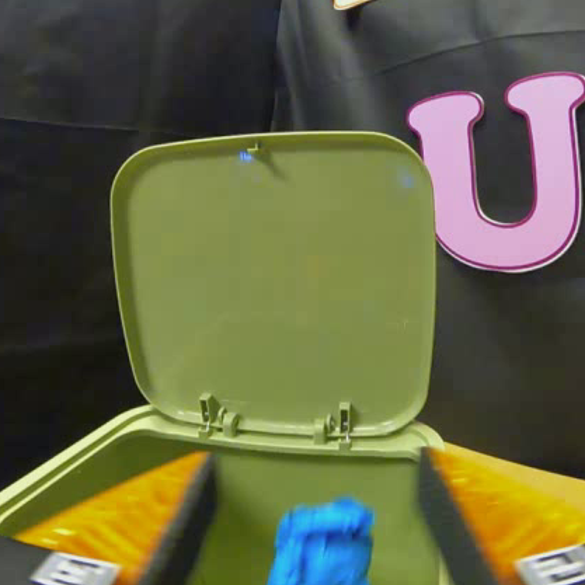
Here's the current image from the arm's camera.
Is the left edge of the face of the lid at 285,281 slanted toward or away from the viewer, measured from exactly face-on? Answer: away
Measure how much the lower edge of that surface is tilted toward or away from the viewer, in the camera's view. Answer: away by 11°
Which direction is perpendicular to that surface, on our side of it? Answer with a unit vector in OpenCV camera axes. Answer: [-0.18, 0.22, -0.96]
